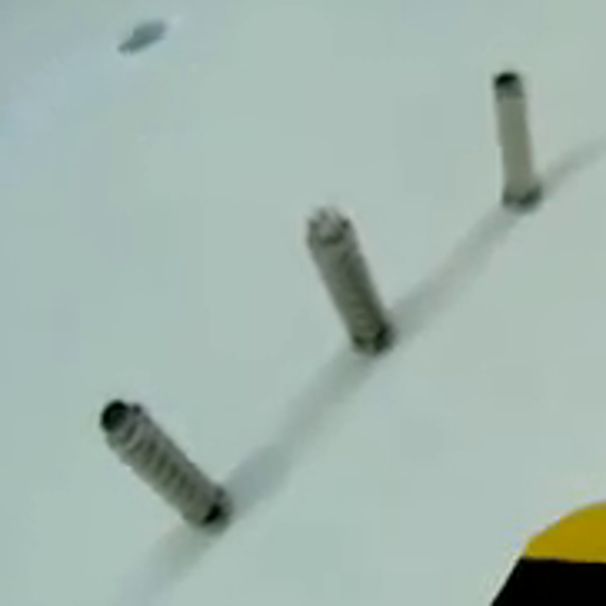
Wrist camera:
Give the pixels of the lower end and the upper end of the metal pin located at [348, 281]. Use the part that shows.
[380, 351] and [318, 210]

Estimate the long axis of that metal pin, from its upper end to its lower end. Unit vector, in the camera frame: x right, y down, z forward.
(0.34, 0.62, 0.70)

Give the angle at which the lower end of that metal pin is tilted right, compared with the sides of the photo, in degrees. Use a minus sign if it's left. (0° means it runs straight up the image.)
24

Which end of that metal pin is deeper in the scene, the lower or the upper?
Lower.

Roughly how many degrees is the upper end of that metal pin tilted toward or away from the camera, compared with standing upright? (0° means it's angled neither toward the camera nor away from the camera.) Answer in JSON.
{"direction": "none", "degrees": 0}

